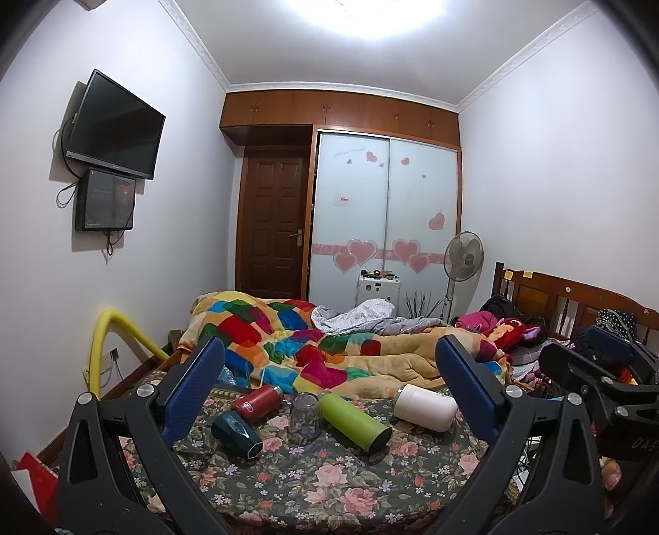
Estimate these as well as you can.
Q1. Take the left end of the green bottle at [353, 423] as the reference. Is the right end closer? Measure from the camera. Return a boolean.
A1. true

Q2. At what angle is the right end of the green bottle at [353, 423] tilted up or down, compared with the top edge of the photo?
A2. down by 36 degrees

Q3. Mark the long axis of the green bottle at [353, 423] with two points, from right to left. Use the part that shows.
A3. [388, 447] and [320, 398]

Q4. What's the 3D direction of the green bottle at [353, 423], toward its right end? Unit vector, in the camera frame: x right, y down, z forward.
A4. [0.63, 0.16, -0.76]

